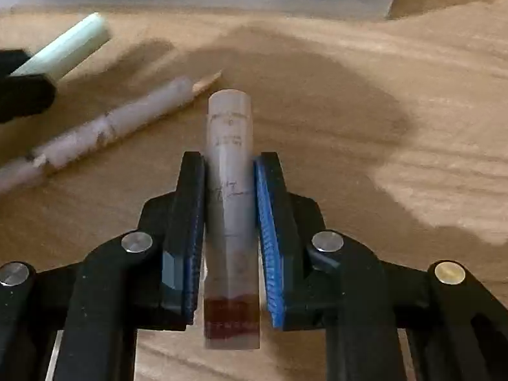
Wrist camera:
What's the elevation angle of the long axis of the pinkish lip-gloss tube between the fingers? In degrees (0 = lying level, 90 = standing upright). 3°.
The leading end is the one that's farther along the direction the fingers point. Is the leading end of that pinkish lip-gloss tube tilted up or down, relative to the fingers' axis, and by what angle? 36° up.
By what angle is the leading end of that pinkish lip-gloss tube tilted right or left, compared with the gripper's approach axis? 1° left.
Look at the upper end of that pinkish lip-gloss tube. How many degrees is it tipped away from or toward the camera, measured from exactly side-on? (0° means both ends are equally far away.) 20° away.
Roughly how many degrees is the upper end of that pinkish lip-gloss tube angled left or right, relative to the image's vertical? 1° left.
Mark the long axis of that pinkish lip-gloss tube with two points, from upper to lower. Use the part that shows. [227, 89] and [233, 350]
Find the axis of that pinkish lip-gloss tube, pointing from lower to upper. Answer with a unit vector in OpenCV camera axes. x=-0.05, y=-0.93, z=0.37
